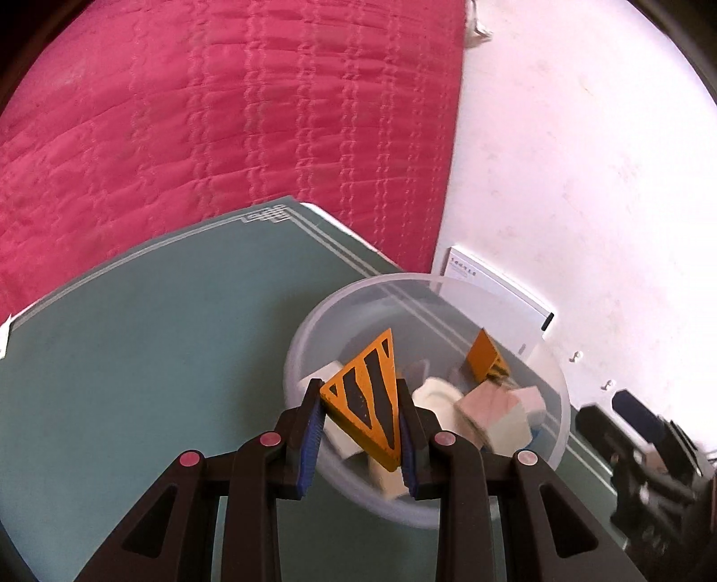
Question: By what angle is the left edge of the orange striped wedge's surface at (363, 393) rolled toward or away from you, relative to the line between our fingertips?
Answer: toward me by 2 deg

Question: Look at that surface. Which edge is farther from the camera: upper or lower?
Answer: the upper edge

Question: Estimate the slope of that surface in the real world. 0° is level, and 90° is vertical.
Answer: 8 deg

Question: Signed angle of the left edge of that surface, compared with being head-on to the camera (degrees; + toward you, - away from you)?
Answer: 4

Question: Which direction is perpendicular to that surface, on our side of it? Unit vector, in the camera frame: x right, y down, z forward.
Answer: [0.05, -0.69, -0.72]

